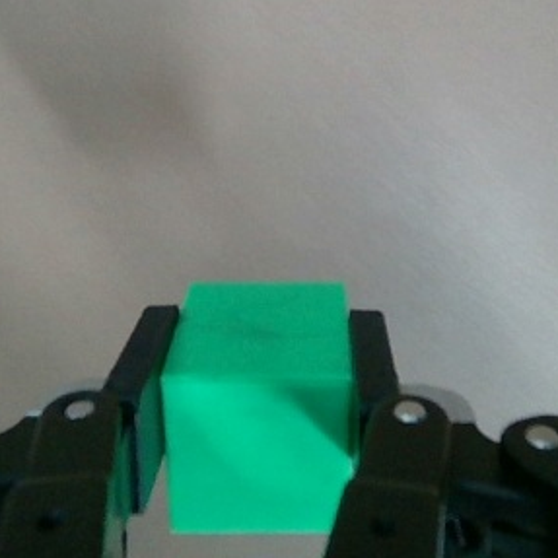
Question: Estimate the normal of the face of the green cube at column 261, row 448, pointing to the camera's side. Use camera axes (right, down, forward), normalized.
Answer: (-0.05, 0.41, -0.91)

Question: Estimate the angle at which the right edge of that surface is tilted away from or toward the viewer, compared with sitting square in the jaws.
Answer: 1 deg toward the viewer

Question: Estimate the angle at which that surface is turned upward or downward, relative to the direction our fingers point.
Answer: 6 deg downward

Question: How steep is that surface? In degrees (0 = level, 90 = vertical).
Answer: 7 deg

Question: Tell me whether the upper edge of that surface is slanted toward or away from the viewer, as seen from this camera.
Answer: Toward the viewer

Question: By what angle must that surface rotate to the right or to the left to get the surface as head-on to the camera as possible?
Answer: Turn it 5 deg to the right

